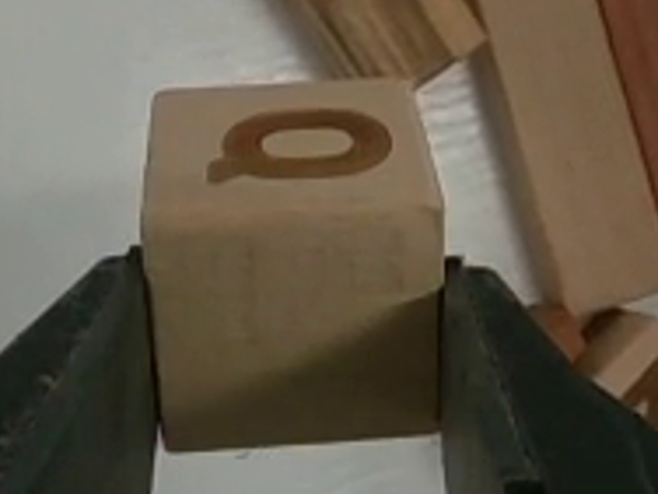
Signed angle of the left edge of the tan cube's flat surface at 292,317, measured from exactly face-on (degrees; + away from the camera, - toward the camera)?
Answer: -2
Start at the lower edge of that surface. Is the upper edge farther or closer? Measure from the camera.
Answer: closer
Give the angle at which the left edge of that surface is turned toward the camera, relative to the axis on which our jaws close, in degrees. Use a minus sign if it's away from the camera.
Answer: 3
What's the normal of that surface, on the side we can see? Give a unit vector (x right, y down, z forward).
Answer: (0.05, 0.52, -0.86)
